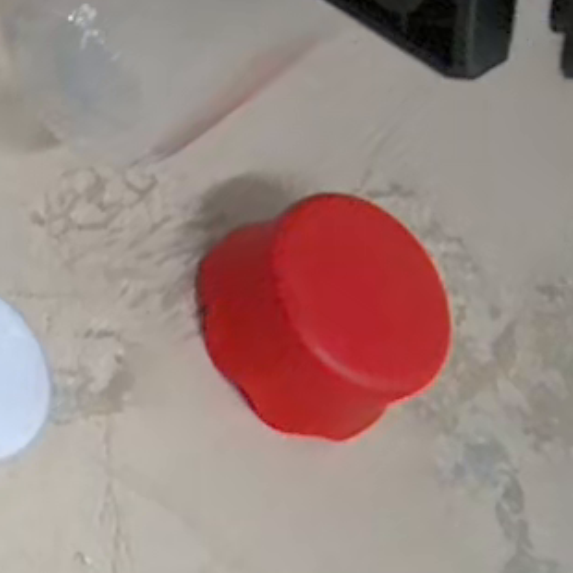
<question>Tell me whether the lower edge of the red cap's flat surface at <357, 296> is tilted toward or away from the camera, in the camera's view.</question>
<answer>Toward</answer>
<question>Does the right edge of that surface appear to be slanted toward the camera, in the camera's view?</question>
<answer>No</answer>
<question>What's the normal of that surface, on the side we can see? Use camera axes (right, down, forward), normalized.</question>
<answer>x=0.63, y=-0.44, z=-0.64</answer>
